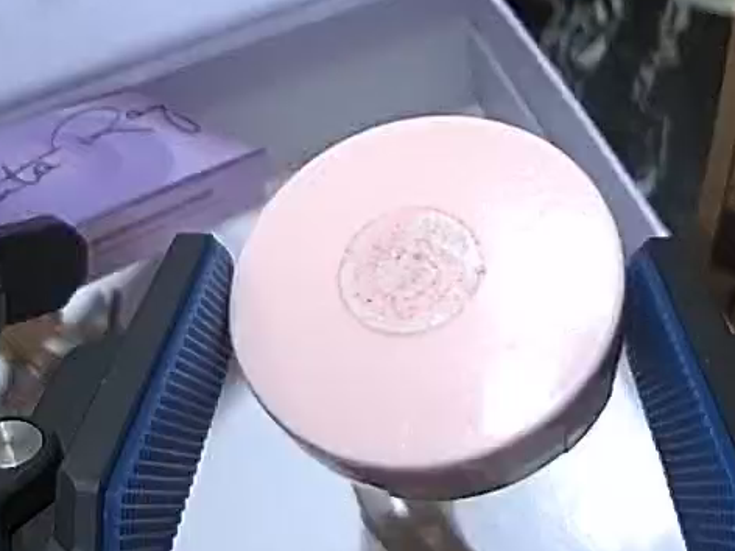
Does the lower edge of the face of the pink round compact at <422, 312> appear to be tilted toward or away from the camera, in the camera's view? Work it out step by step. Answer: Normal (right, down, forward): x=-0.21, y=-0.46, z=-0.86
Result: Toward the camera.
